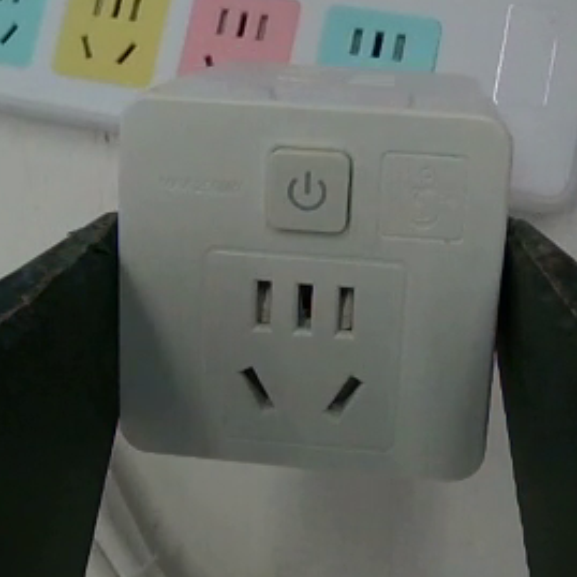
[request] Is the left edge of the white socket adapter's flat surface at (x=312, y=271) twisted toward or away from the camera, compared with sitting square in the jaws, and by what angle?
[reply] Away by 4°
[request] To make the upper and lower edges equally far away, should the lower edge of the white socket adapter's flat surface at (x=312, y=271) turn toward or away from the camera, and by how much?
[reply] Turn it toward the camera by 16°
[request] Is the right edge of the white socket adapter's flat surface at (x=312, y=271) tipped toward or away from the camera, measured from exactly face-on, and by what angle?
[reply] Toward by 7°
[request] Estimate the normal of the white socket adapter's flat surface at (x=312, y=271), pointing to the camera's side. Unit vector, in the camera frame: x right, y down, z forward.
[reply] (-0.15, 0.29, -0.95)
